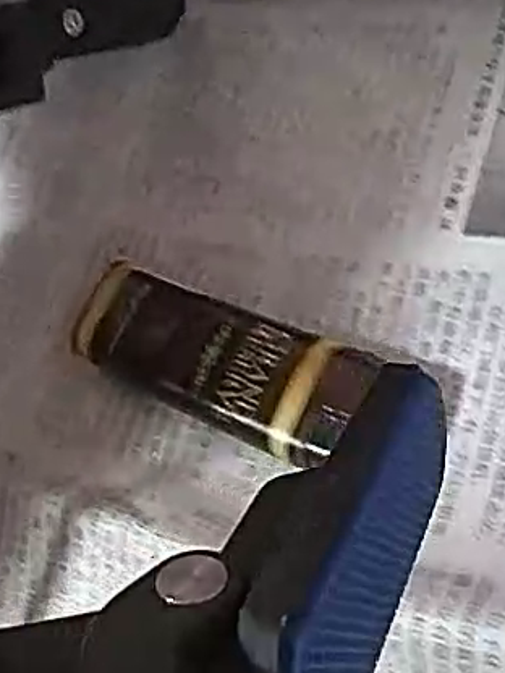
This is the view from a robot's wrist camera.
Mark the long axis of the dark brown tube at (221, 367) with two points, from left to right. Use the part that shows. (82, 301) and (363, 427)
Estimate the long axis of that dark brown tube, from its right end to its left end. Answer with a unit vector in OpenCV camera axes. (-0.72, -0.27, 0.64)
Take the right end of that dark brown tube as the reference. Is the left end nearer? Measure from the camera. no
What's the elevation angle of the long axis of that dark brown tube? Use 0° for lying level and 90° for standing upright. 2 degrees
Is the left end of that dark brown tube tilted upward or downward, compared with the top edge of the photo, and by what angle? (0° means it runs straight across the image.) up by 24 degrees
